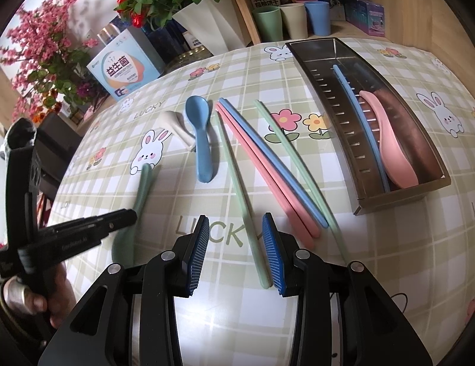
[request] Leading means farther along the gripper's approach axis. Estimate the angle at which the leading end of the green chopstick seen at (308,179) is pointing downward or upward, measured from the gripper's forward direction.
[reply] Up by 40°
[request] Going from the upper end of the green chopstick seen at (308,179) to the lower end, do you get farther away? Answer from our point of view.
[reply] No
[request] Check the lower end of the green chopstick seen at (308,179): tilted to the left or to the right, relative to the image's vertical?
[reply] Right
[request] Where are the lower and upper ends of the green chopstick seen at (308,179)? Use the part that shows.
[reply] (350,263) and (255,100)
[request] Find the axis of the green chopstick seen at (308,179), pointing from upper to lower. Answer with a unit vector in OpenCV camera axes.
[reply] x=0.30, y=0.80, z=-0.52
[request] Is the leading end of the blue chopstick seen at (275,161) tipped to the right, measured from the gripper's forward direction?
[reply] No
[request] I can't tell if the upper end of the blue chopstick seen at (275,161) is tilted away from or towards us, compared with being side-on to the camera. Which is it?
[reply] Away
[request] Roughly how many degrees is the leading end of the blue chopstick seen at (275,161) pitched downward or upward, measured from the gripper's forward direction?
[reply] Up by 35°
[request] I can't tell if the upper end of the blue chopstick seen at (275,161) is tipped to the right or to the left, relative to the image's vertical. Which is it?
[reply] Left
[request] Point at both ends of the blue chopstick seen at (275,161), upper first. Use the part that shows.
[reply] (220,98) and (326,228)
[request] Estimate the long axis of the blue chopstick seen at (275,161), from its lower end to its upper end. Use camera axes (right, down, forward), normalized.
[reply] x=-0.43, y=-0.72, z=0.55
